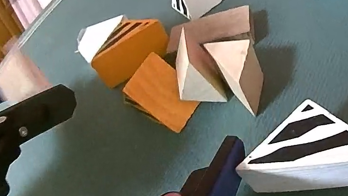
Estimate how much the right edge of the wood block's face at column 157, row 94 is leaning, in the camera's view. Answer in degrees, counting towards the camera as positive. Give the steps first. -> Normal (right, down, forward): x=0.12, y=-0.19, z=-0.97
Result: -4
